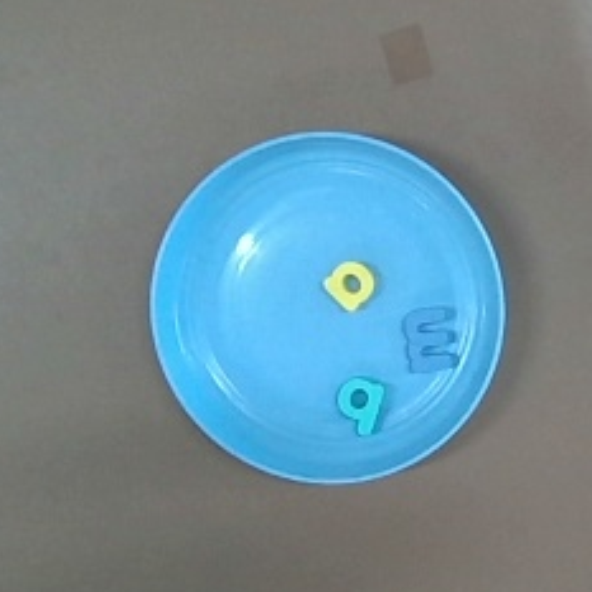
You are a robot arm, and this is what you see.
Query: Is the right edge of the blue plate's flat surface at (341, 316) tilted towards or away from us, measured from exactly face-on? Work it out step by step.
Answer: Normal (right, down, forward): [-0.20, 0.09, -0.98]
Result: towards
